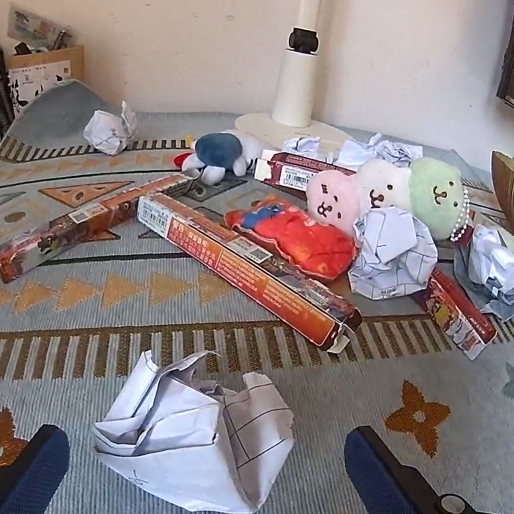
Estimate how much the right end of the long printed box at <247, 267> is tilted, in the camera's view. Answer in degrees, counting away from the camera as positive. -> -28
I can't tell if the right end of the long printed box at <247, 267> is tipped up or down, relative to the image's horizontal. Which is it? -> Down.
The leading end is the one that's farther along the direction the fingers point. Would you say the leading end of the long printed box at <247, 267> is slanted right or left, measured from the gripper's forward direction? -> Left.
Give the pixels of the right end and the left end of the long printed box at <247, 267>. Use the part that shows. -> <351, 338> and <139, 202>
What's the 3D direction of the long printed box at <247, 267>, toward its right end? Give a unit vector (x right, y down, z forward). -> [0.78, 0.48, -0.41]
